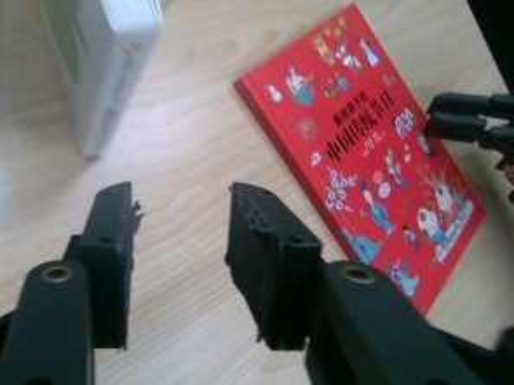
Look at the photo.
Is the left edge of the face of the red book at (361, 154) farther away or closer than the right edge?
Closer.

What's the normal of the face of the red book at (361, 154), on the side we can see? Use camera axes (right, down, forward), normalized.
x=0.62, y=-0.22, z=-0.75

